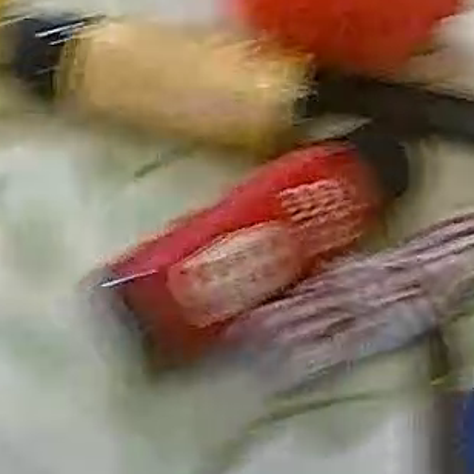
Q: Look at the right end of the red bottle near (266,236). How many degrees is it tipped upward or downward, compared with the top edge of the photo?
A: up by 35°
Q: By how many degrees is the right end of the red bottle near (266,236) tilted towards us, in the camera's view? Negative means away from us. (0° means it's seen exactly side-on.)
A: -30
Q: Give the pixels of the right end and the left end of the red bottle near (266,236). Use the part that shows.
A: (401,139) and (130,332)
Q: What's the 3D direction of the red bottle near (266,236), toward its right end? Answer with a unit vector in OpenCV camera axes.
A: [0.73, -0.51, 0.46]
